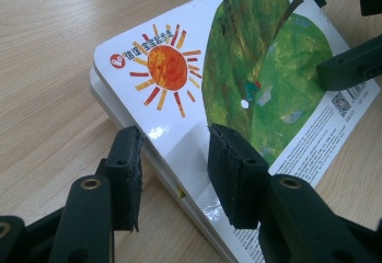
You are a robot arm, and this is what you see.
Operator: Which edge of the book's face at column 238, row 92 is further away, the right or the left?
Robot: the right edge
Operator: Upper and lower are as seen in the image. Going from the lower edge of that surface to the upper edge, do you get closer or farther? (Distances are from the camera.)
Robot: farther
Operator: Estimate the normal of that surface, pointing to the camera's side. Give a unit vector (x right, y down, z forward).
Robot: x=0.54, y=-0.15, z=-0.82
